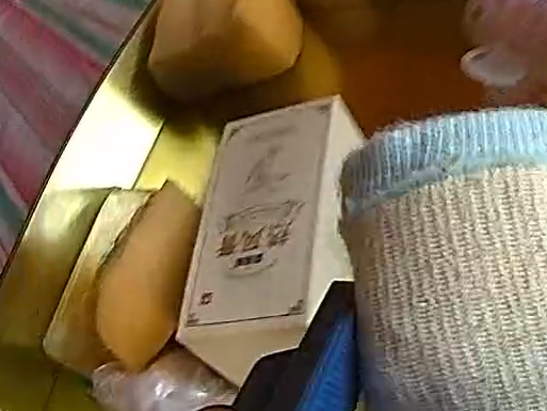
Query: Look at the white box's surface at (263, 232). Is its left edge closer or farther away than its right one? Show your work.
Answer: Normal (right, down, forward): [-0.49, -0.56, -0.67]
Result: farther away
